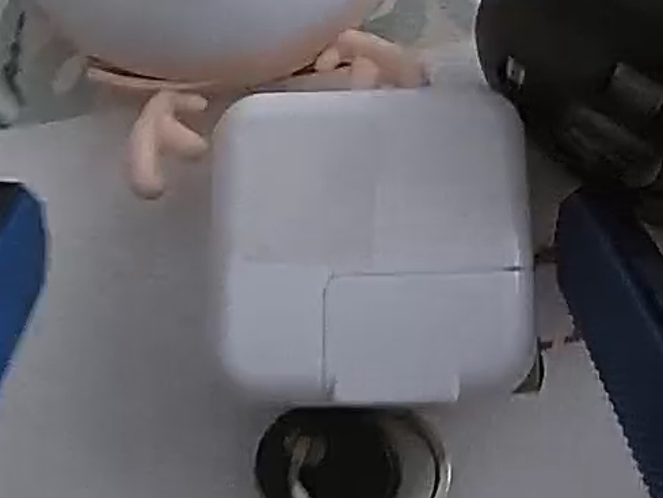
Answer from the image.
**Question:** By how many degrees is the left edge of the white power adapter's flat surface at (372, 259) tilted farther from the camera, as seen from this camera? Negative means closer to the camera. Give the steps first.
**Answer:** Normal (right, down, forward): (-0.06, -0.14, -0.99)
Result: 1

